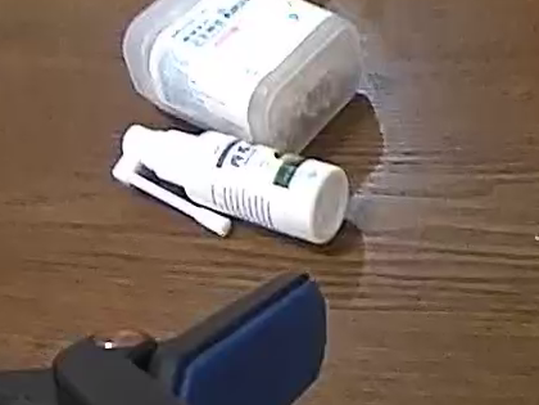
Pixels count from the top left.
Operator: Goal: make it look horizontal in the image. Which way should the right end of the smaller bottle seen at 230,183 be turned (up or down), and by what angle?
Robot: Turn it 14 degrees up
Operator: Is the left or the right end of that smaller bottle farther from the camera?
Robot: Left
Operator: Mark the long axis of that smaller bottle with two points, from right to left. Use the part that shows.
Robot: 346,210 and 116,153
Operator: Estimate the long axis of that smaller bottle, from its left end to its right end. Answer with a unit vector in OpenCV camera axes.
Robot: [0.80, 0.18, -0.57]
